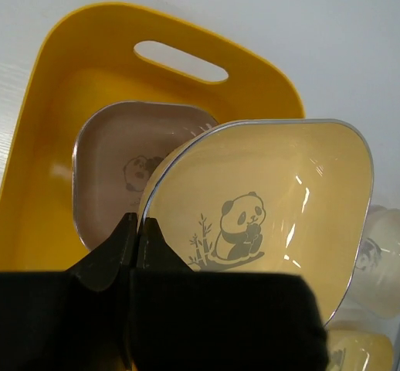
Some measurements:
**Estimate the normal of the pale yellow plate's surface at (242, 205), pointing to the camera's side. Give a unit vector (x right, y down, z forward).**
x=0.43, y=0.24, z=-0.87

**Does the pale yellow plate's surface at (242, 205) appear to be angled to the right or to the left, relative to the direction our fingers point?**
right

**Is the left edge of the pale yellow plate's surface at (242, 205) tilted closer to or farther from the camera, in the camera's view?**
closer

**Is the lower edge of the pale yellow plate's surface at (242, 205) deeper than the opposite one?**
yes

